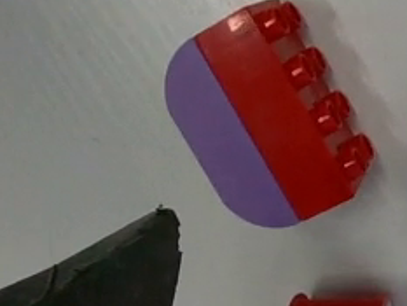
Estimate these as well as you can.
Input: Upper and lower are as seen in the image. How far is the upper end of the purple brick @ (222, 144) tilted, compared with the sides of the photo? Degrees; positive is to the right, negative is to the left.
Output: -30
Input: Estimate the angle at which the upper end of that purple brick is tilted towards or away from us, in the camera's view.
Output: towards by 6°
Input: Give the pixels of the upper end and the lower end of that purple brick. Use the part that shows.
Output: (169, 50) and (275, 236)
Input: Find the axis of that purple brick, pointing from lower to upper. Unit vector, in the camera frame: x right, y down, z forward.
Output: x=-0.49, y=-0.87, z=-0.10
